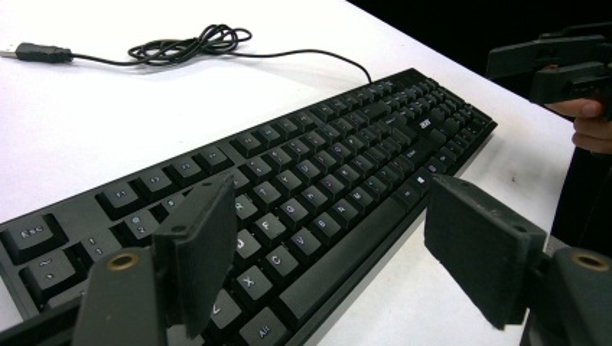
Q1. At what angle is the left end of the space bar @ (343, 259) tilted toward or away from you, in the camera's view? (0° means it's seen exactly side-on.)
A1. Toward me by 39 degrees.

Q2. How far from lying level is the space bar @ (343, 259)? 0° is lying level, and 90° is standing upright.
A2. 0 degrees.

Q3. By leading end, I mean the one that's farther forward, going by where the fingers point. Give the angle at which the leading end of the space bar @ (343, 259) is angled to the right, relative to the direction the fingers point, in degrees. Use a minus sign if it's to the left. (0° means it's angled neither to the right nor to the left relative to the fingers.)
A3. 41

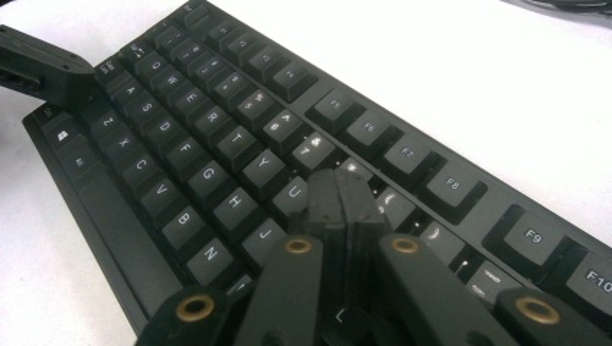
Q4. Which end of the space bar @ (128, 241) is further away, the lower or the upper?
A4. The upper end.

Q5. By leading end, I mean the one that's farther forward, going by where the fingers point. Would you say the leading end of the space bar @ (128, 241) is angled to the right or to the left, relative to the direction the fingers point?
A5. To the left.

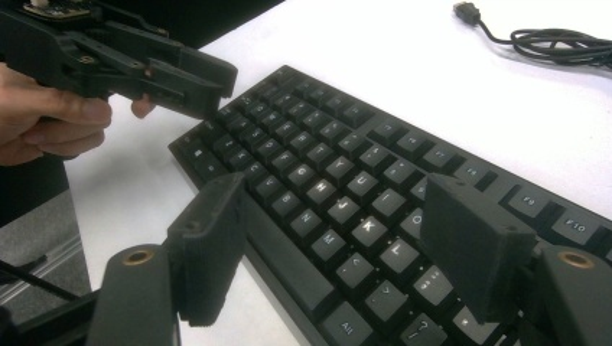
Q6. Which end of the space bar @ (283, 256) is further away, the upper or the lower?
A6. The upper end.

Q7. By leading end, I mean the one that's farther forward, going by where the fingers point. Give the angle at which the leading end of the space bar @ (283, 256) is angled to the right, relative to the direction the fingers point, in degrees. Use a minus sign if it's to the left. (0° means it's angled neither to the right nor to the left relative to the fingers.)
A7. -35

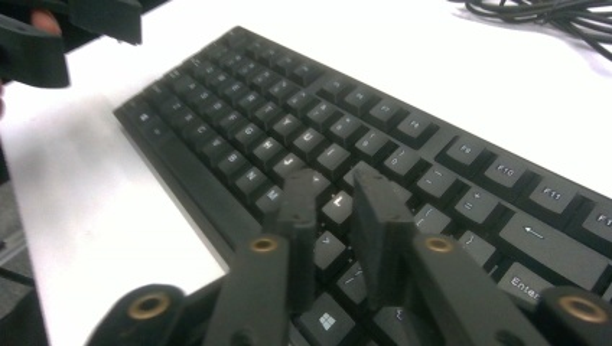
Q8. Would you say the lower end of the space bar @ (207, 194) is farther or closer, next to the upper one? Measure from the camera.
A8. Closer.

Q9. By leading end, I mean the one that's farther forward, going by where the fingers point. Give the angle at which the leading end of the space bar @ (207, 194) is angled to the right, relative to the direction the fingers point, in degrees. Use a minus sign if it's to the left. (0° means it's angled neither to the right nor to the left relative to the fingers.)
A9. -43

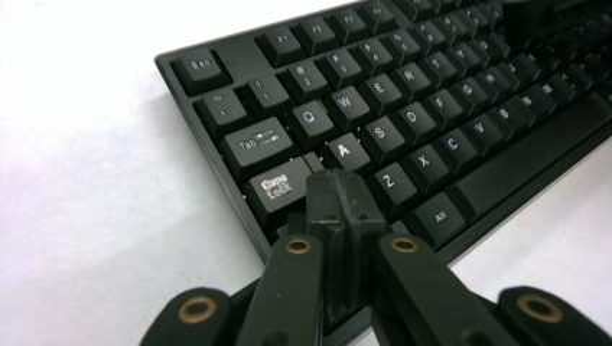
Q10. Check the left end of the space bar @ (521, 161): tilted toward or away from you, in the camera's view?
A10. Toward me.

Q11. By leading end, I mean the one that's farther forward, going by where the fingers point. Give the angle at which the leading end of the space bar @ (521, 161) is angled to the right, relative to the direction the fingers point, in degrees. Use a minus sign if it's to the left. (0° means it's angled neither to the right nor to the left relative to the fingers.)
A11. 59

